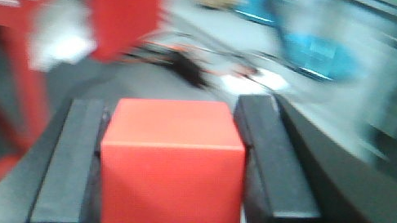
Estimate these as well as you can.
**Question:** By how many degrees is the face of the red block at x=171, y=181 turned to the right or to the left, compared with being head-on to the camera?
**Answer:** 0 degrees

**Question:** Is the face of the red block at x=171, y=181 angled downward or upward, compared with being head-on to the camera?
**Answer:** Down

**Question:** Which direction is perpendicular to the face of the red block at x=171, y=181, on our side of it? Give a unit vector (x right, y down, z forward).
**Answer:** (0.06, 0.43, -0.90)

